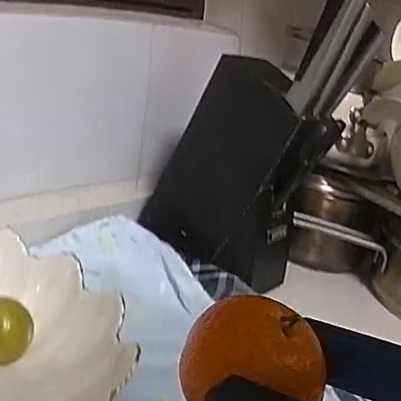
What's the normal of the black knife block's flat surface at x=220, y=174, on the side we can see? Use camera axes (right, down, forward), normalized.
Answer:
(-0.58, 0.17, -0.80)
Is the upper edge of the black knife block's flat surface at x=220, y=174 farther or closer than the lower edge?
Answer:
closer
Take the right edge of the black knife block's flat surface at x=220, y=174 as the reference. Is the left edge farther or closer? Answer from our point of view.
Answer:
farther
